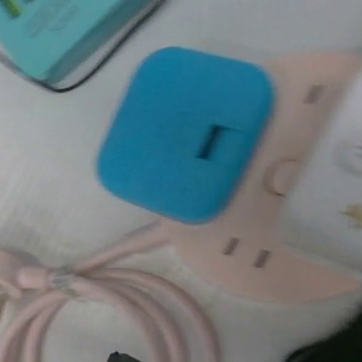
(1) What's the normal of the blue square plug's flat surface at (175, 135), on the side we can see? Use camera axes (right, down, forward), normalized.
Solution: [-0.06, -0.16, -0.99]
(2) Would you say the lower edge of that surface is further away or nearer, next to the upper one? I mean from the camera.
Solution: nearer
